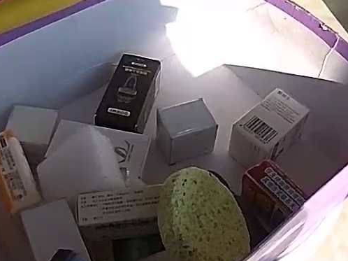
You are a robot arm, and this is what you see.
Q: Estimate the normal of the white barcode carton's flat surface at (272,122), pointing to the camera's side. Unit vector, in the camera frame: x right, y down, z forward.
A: (0.01, -0.60, -0.80)
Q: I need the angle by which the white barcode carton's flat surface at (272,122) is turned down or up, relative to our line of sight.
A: up by 39°
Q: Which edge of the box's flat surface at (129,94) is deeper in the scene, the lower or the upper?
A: upper
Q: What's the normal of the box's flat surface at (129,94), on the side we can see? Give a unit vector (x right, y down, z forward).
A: (0.07, -0.59, -0.80)
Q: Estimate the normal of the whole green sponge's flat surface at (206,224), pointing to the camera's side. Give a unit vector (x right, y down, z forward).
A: (0.70, -0.47, -0.54)
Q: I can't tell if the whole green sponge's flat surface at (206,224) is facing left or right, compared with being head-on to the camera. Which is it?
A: right
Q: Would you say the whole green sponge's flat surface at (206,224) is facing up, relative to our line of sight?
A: yep
